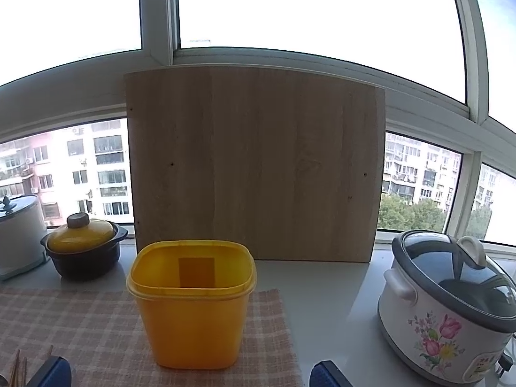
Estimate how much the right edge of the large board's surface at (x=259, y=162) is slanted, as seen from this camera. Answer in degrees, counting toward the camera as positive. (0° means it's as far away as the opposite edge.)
-8
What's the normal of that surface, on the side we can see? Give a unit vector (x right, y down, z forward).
(0.13, 0.17, -0.98)
